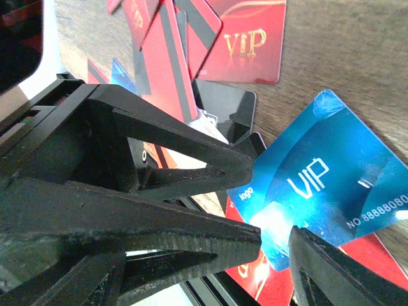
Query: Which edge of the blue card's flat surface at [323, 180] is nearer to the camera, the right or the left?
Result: right
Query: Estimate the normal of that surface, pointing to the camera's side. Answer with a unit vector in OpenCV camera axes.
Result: [-0.78, 0.17, -0.61]
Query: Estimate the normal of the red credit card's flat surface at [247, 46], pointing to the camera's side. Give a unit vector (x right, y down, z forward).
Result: [-0.77, 0.18, -0.61]
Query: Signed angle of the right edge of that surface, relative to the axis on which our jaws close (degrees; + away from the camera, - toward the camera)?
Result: -50
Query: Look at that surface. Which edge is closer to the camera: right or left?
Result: right
